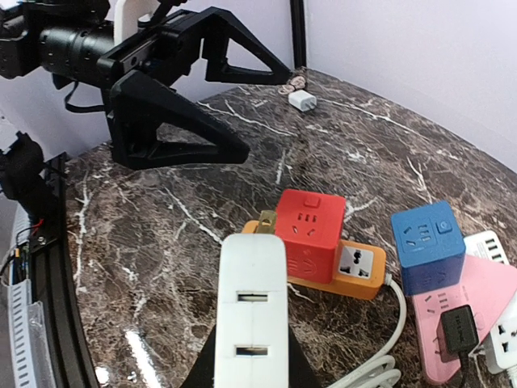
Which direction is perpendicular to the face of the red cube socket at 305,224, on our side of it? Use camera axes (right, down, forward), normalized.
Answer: x=-0.12, y=-0.70, z=-0.71
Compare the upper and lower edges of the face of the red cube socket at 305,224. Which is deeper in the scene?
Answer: upper
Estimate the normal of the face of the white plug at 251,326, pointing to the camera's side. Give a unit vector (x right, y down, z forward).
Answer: x=0.01, y=-0.54, z=-0.84
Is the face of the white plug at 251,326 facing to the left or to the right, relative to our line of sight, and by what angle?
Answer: 0 degrees
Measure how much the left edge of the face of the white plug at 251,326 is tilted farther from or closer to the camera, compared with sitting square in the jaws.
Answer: 0 degrees
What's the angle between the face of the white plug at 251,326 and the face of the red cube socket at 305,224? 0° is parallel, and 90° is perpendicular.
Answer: 14 degrees
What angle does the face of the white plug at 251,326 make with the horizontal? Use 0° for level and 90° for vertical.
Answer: 14 degrees
